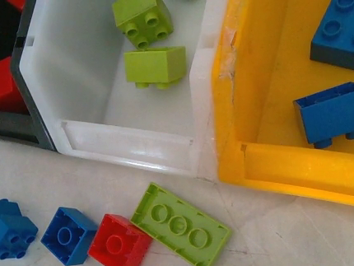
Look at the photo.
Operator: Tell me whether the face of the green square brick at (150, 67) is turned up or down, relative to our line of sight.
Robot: Down
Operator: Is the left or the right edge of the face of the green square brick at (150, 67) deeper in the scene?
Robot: Left
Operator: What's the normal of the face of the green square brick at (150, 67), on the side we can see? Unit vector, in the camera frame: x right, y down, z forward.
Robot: x=-0.37, y=0.38, z=-0.85
